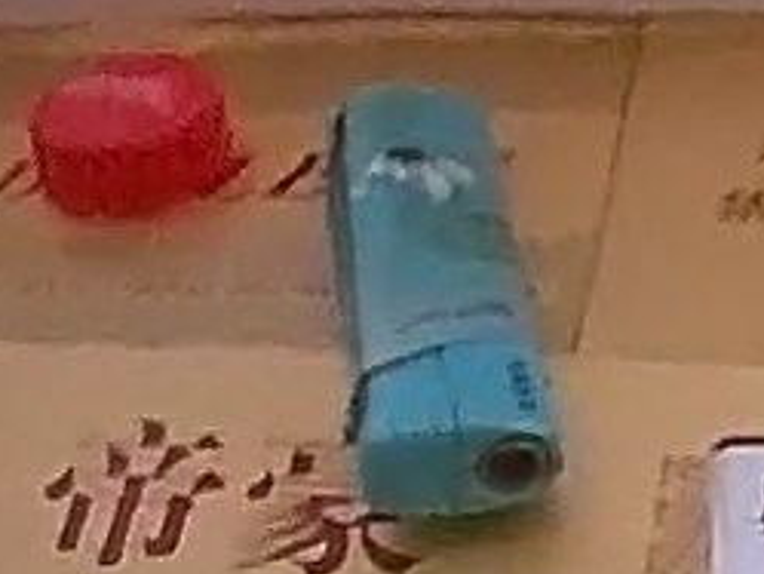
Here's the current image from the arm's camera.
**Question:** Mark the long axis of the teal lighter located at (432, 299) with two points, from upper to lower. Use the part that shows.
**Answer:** (398, 82) and (466, 517)

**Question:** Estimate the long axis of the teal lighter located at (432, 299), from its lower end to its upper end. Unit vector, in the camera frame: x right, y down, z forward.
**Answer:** x=-0.07, y=-0.57, z=0.82

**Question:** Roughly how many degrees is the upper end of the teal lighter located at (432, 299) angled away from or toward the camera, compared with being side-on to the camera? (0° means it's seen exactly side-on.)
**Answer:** away by 55°

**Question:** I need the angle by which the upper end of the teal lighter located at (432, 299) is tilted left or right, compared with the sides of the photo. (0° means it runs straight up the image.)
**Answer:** left by 9°

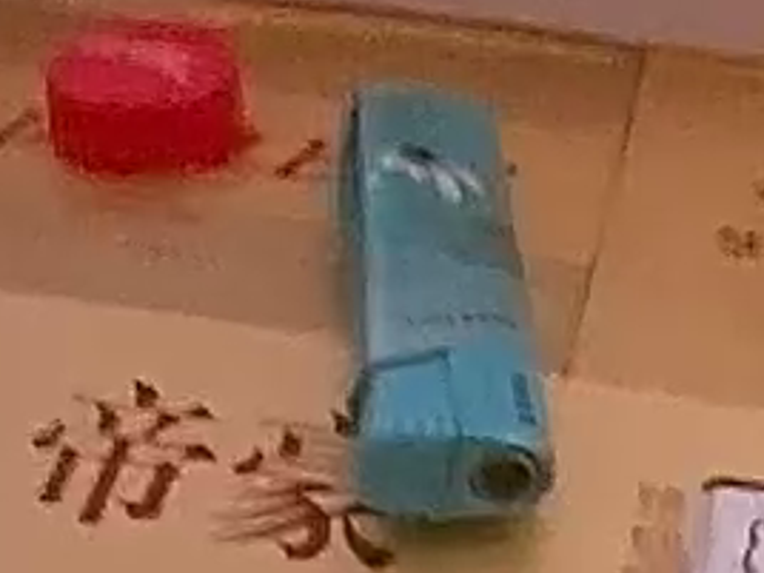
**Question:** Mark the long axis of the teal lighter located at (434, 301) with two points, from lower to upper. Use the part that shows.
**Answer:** (451, 520) and (415, 81)

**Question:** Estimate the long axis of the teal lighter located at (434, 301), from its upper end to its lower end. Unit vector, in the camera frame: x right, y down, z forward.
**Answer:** x=0.02, y=0.58, z=-0.81

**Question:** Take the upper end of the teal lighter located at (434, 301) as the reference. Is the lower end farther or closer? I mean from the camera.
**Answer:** closer

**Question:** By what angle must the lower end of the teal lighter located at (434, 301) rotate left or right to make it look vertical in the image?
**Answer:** turn it left by 5°

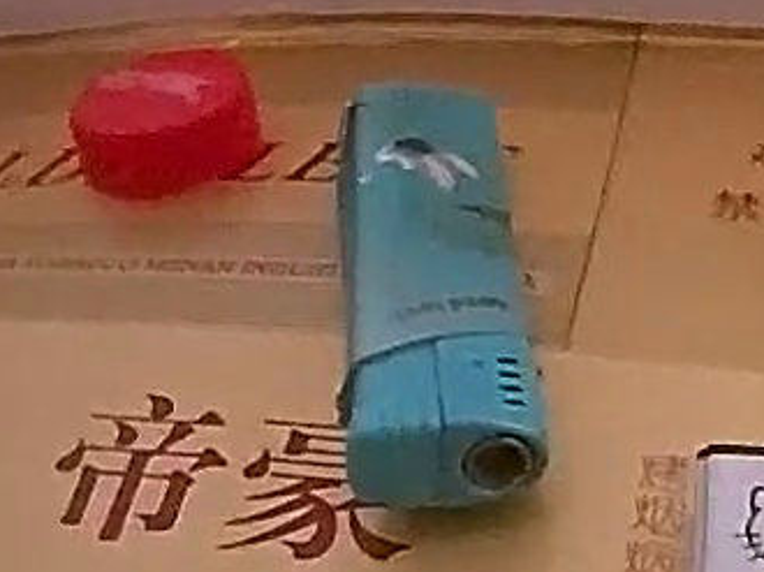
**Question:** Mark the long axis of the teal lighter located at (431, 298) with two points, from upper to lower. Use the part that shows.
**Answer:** (409, 82) and (451, 515)

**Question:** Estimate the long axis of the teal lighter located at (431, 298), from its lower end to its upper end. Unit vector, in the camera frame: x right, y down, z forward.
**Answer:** x=-0.03, y=-0.60, z=0.80

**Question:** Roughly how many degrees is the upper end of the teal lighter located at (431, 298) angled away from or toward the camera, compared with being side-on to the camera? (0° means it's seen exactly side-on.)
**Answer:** away by 54°

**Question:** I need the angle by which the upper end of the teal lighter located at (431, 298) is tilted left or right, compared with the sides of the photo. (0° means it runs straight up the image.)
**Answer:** left by 6°

